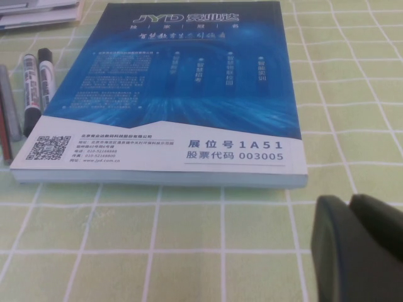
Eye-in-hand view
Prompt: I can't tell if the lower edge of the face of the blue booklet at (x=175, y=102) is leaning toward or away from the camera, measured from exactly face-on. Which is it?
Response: toward

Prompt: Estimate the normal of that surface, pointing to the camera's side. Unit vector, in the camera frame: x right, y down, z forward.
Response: (-0.06, -0.72, -0.69)

